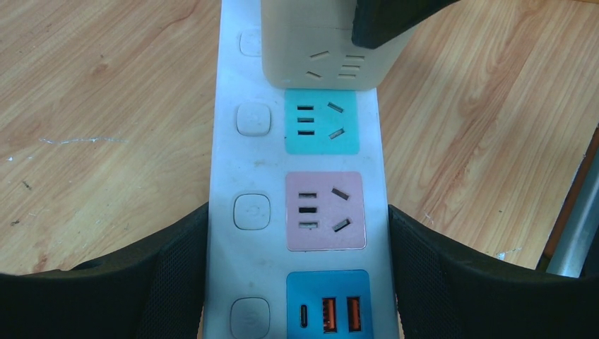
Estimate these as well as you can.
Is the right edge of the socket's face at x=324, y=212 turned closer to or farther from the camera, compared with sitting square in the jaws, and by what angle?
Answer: 5 degrees farther from the camera
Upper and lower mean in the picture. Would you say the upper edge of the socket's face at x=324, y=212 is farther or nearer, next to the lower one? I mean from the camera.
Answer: farther
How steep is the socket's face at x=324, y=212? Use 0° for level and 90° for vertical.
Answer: 1 degree
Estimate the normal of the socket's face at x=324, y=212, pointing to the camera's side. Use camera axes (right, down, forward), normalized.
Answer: x=0.06, y=-0.28, z=-0.96
